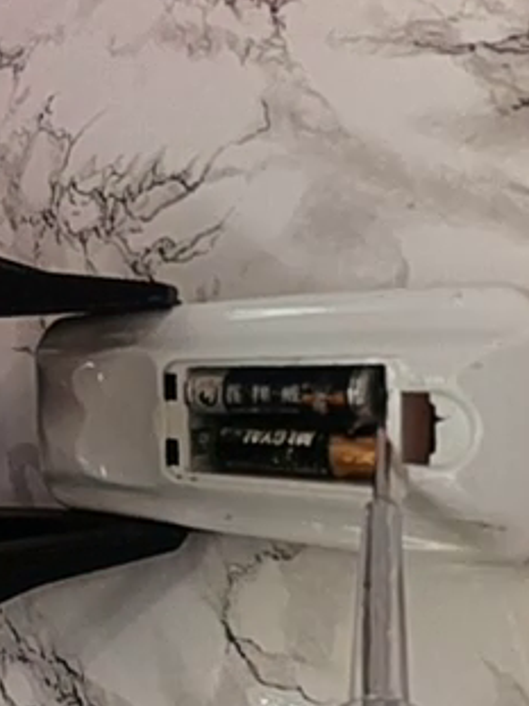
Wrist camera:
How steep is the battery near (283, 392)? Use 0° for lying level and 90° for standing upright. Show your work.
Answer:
Ends: right (382, 395); left (184, 391)
Axis, left to right (right, down, forward): x=0.81, y=-0.01, z=-0.59
Up: x=-0.58, y=-0.41, z=-0.70
Result: 3 degrees
